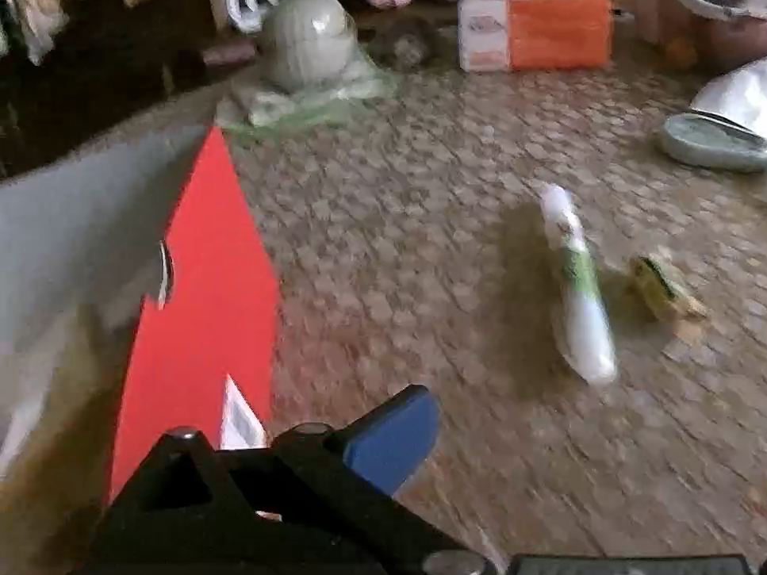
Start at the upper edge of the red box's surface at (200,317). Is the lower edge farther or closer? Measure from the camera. closer
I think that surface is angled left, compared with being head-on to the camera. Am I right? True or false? false
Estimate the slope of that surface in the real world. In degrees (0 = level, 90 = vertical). 90°
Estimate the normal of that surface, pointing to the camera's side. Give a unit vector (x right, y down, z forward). [0.98, -0.18, -0.12]
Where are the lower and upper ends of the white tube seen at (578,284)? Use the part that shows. (596,386) and (560,182)
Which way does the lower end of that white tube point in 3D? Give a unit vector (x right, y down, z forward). [-0.11, 0.72, -0.69]
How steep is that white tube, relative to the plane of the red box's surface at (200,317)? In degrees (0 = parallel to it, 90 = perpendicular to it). 8°
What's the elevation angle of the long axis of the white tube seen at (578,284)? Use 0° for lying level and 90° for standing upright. 1°
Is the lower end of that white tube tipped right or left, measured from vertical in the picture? right
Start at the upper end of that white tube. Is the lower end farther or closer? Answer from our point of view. closer
